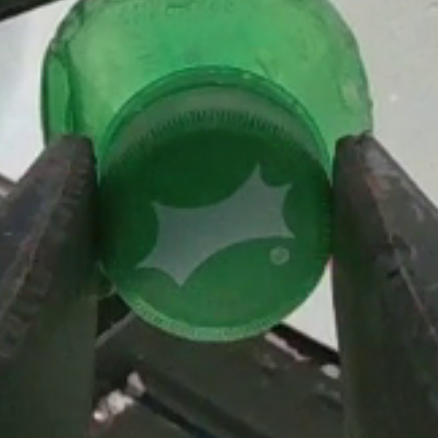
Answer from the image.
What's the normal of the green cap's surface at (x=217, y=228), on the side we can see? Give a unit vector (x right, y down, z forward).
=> x=0.00, y=0.38, z=-0.92
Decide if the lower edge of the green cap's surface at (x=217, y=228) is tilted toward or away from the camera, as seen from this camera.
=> Away
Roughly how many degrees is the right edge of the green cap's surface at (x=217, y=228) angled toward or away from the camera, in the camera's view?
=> 0 deg
